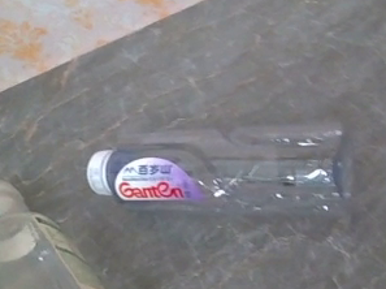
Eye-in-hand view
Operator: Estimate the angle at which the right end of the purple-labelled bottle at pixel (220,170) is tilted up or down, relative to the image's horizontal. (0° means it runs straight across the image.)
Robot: 0 degrees
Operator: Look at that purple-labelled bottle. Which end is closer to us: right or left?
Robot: Right
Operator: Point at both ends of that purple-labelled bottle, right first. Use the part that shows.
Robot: (350,169) and (87,172)
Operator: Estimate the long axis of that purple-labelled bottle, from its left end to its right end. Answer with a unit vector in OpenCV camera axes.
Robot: x=0.92, y=-0.03, z=-0.39
